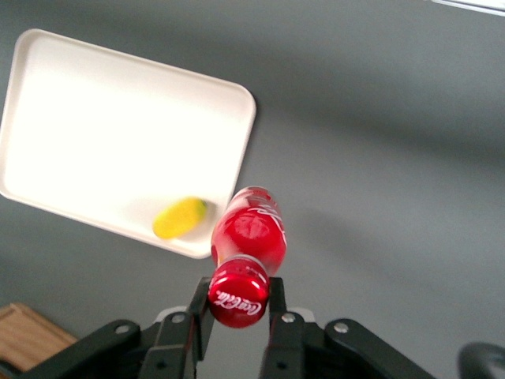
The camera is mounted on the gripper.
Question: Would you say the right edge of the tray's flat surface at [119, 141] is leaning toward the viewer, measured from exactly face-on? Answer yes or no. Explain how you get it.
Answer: Normal (right, down, forward): (-0.09, 0.09, -0.99)
Result: Yes.

